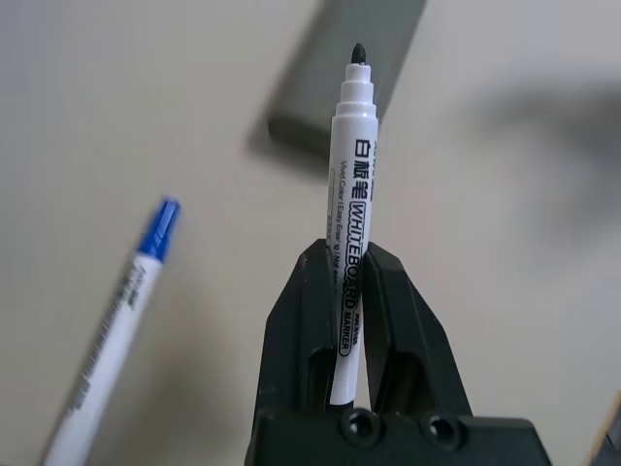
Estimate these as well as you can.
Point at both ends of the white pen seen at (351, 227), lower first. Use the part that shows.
(345, 406) and (356, 44)
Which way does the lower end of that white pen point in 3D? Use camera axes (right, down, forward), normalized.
[-0.01, 0.99, 0.14]
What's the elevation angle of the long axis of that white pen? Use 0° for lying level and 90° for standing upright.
27°.
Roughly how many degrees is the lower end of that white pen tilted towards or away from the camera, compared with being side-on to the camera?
Away from the camera by 9°.
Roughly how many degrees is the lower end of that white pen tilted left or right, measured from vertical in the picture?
Left by 2°.
